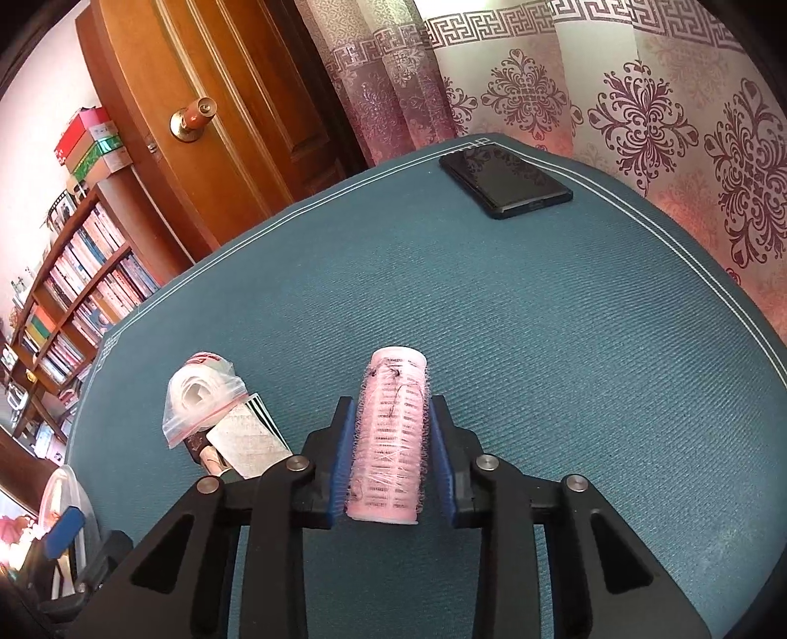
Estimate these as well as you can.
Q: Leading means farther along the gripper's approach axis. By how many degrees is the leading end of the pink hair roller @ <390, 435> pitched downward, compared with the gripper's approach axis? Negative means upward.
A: -39
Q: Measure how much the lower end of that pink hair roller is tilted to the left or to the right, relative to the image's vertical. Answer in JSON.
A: {"direction": "left", "degrees": 4}
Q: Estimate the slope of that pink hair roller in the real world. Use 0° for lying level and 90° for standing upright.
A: 3°
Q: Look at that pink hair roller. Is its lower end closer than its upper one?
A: Yep
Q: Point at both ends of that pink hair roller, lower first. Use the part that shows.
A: <383, 522> and <397, 346>
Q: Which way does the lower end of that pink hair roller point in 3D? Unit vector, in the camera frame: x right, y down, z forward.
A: [-0.06, 0.79, -0.61]
